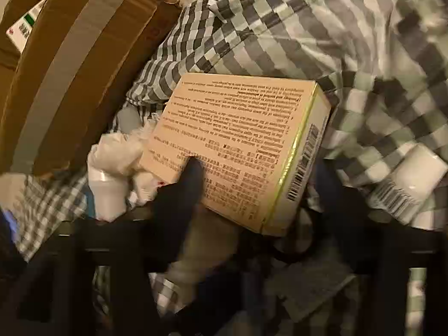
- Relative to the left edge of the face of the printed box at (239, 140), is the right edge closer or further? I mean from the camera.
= closer
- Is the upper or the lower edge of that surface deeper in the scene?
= the upper edge
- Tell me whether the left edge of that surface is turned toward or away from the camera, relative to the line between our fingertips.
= away from the camera
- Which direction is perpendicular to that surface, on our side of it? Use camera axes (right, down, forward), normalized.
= x=-0.62, y=-0.15, z=-0.77
